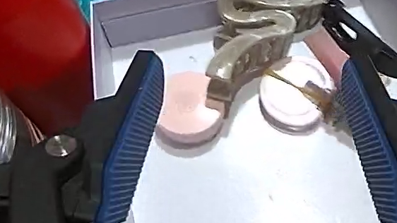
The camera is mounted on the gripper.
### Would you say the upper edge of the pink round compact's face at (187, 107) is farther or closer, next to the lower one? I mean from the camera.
farther

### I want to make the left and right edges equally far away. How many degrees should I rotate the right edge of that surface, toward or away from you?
turn it away from me by 8 degrees

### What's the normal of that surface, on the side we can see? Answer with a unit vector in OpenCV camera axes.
(-0.10, -0.41, -0.91)

